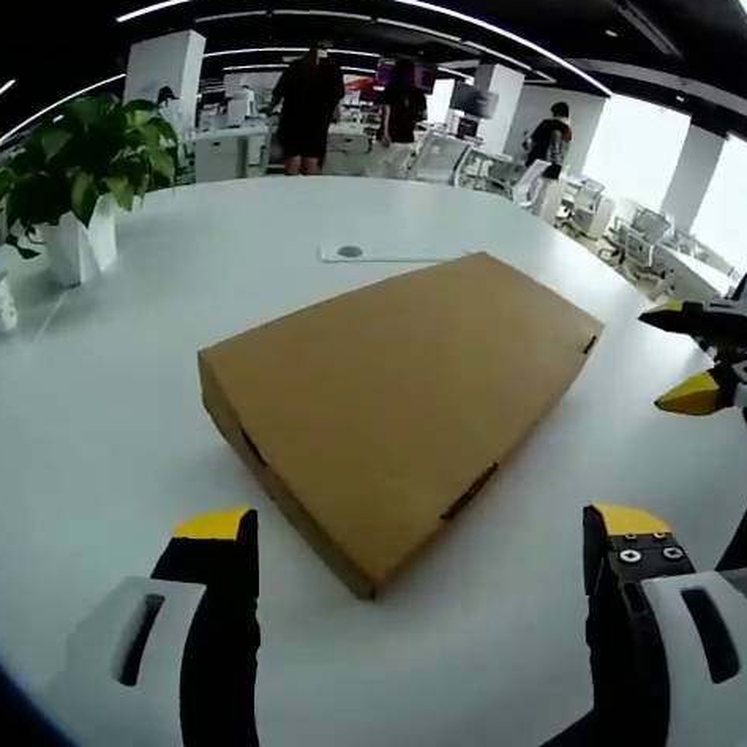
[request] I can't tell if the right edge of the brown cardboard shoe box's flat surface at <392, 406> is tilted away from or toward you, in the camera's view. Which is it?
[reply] away from me
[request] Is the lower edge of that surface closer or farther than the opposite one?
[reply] closer
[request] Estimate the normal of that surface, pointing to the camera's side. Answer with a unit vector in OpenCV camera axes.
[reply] x=0.10, y=-0.70, z=-0.71
